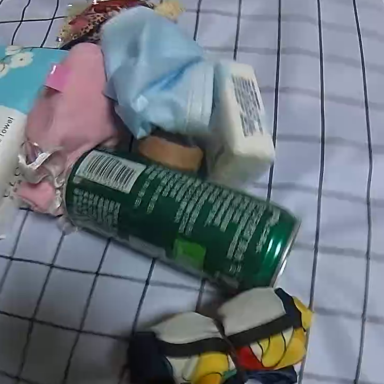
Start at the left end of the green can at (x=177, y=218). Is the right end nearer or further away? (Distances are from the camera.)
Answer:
nearer
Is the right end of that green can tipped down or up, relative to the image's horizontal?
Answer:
down
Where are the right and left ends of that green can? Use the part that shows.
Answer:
(x=285, y=263) and (x=67, y=178)
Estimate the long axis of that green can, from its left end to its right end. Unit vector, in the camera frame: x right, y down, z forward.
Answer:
[0.89, 0.33, -0.31]
